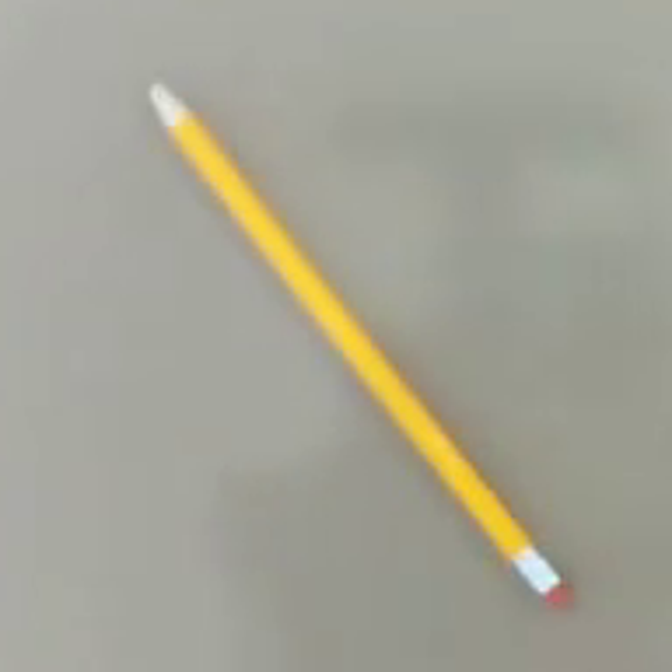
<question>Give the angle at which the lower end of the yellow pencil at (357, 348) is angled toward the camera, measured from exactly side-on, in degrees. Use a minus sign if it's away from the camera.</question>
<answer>4</answer>
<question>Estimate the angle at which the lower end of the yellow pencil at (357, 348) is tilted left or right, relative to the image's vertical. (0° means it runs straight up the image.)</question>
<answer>38 degrees right</answer>
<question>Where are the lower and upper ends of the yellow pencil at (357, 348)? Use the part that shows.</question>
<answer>(565, 606) and (153, 87)</answer>
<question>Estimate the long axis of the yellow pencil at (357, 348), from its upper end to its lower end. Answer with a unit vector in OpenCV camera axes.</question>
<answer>[0.62, 0.78, -0.08]</answer>
